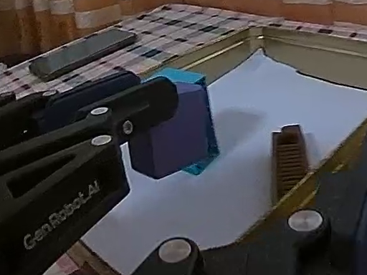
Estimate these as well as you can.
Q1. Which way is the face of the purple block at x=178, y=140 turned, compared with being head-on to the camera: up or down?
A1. down

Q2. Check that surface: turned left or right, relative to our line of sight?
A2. right

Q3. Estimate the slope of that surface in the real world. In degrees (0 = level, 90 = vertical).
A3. 90 degrees

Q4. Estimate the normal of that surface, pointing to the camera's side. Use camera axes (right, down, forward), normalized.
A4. (0.63, 0.27, -0.73)

